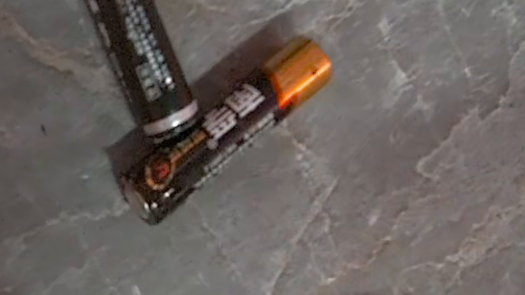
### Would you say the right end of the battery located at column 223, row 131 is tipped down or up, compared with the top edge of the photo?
up

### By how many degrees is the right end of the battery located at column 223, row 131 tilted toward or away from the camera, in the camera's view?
25 deg away

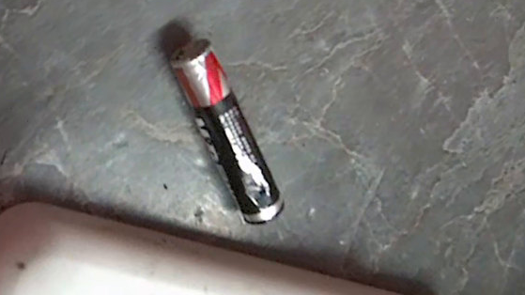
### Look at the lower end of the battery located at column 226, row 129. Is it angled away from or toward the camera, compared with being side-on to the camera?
away

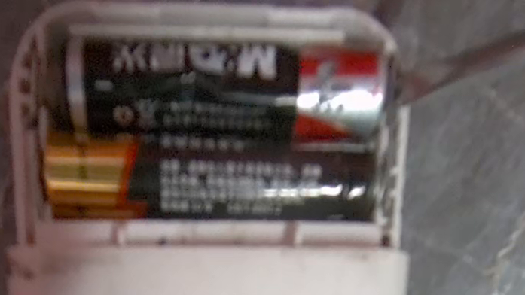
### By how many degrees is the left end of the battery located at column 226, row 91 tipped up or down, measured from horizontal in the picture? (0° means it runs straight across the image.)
3 deg up

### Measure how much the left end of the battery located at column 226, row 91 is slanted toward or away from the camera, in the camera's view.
4 deg toward

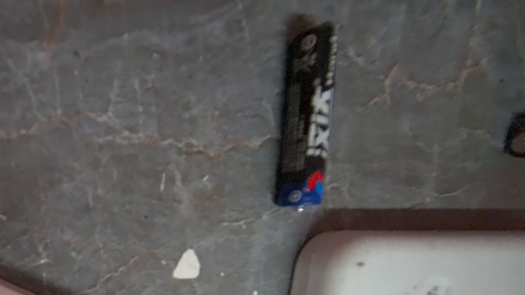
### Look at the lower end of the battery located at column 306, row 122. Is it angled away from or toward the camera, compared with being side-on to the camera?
toward

